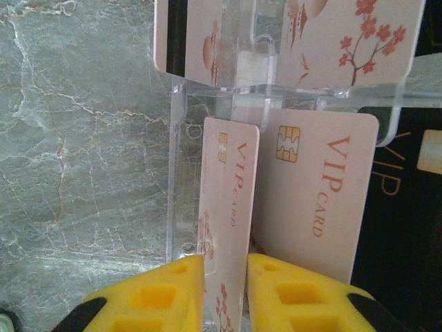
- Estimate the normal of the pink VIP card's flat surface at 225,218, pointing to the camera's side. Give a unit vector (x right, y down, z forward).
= x=-0.91, y=0.01, z=-0.41
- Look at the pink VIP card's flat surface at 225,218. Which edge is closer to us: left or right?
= The right edge
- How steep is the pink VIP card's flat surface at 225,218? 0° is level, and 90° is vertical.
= 72°
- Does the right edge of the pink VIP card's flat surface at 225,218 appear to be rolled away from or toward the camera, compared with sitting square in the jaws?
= Toward the camera
